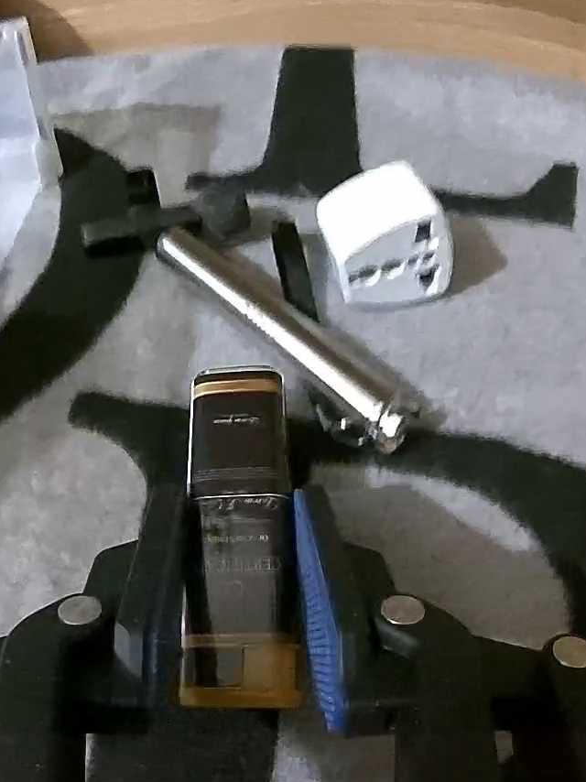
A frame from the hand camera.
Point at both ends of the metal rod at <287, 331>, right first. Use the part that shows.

<410, 432> and <162, 233>

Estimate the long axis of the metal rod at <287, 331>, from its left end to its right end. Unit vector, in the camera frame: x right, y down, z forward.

[0.68, 0.60, -0.42]

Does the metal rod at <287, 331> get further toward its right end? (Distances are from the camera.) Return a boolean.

False

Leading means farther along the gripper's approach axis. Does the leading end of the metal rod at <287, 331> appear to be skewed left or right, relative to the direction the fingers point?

Left.

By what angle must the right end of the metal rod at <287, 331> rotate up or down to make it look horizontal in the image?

Turn it 39 degrees up.

